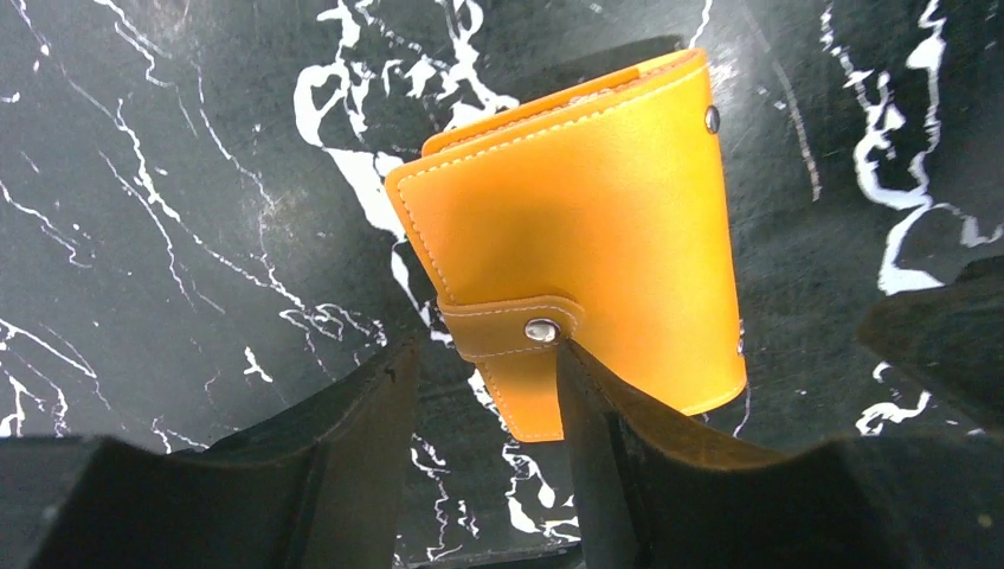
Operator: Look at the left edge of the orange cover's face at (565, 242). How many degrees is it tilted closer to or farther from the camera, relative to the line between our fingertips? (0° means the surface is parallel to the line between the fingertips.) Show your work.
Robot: Normal (right, down, forward): (-0.03, 0.54, -0.84)
Line between the fingertips: (1.00, 0.00, 0.02)
Result: 3 degrees farther
